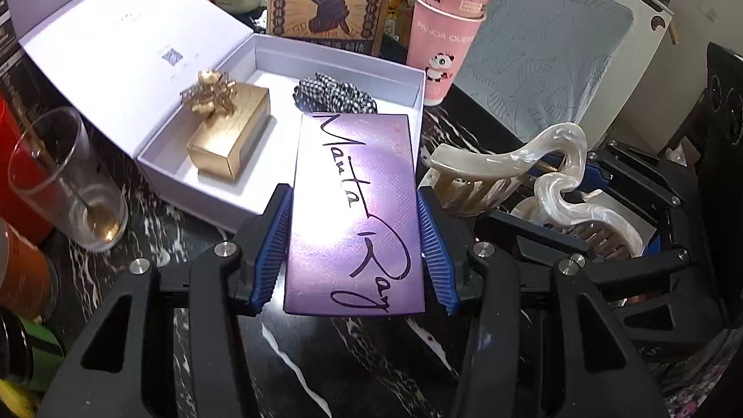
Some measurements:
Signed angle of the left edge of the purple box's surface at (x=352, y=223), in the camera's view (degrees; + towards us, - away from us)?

4

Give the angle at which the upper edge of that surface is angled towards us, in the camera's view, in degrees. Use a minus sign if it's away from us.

-16

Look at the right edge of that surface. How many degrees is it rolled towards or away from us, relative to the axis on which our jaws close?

away by 2 deg

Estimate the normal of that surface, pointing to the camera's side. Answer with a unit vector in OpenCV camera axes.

[0.12, -0.31, -0.94]

